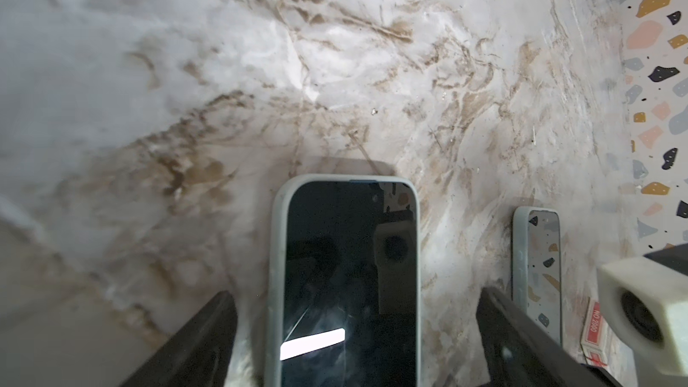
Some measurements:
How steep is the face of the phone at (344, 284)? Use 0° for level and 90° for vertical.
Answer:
1 deg
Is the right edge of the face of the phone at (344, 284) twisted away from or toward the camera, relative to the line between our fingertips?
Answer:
away
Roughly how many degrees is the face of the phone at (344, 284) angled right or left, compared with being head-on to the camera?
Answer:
36 deg right
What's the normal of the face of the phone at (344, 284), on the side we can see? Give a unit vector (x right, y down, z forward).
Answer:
[0.57, 0.05, -0.82]
